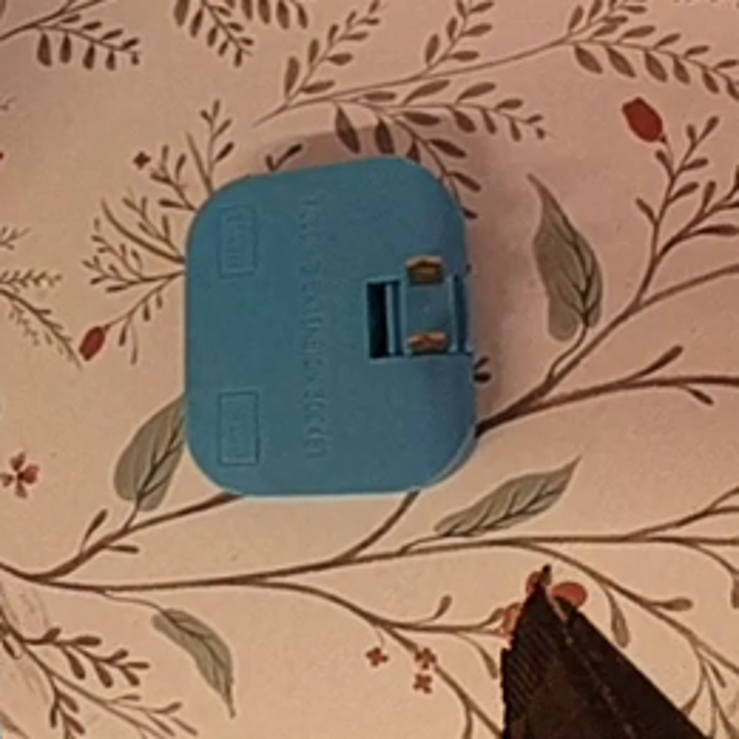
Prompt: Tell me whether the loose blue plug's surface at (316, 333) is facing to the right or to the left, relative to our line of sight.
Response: To the left.

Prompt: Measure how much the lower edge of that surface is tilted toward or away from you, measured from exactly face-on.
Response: Toward me by 7 degrees.

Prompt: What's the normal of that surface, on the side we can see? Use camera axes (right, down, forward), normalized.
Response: [-0.31, -0.08, -0.95]

